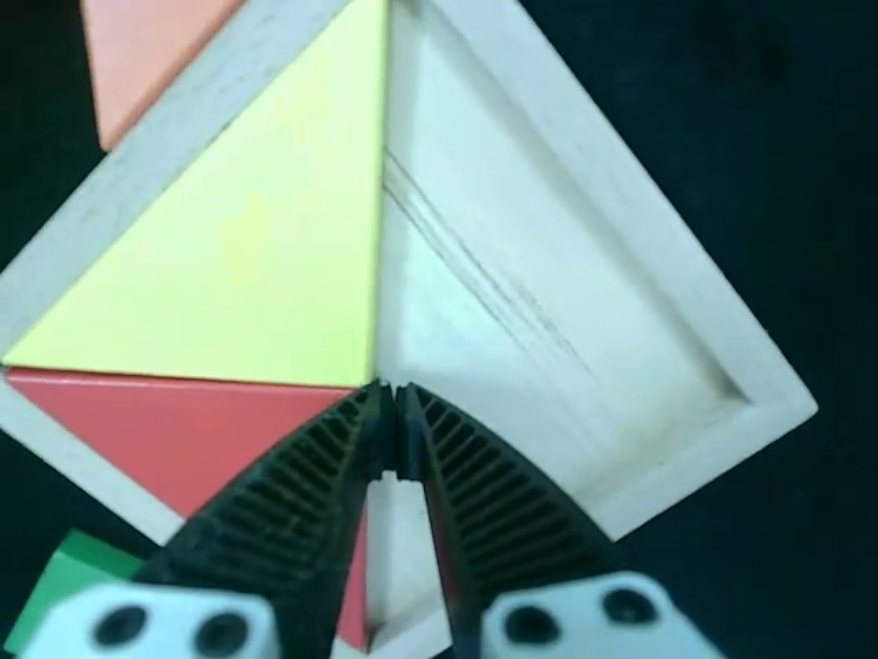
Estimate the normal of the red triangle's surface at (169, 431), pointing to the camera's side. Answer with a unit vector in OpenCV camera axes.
[0.03, 0.43, -0.90]
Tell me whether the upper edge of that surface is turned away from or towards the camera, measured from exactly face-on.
Towards the camera.
